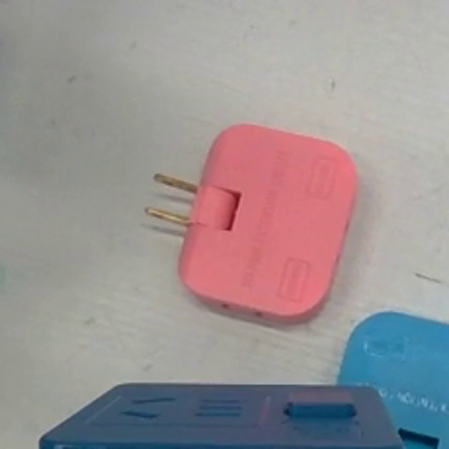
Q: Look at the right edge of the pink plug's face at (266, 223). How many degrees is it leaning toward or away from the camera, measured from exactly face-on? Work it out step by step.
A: Normal (right, down, forward): [-0.17, -0.33, -0.93]
Result: Toward by 7 degrees.
